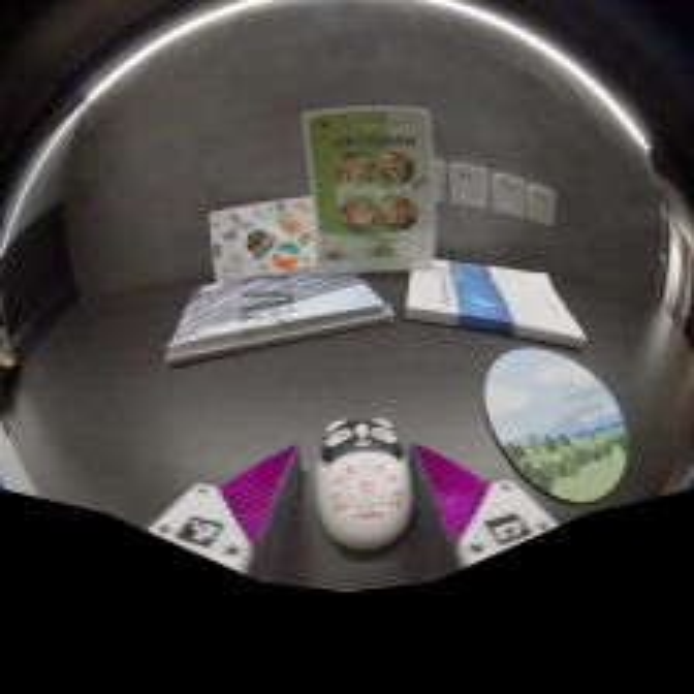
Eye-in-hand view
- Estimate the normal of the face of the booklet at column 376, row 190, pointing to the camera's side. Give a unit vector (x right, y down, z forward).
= x=-0.03, y=0.58, z=-0.82
